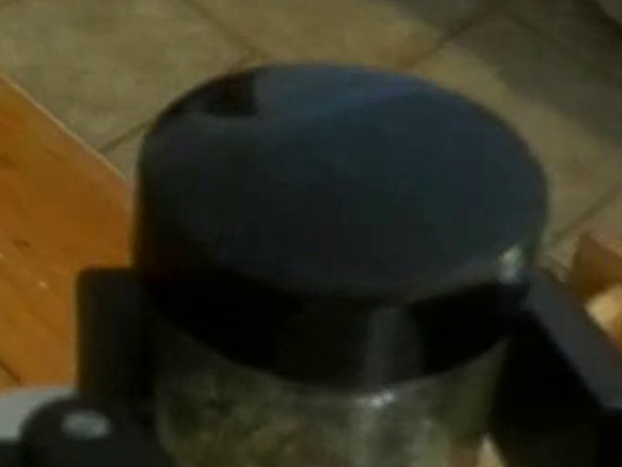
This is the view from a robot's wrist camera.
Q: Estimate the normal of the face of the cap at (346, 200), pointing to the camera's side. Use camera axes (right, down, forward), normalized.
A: [0.12, -0.75, -0.65]
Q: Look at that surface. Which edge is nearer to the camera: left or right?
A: Left.
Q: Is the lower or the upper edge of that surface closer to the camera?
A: Lower.
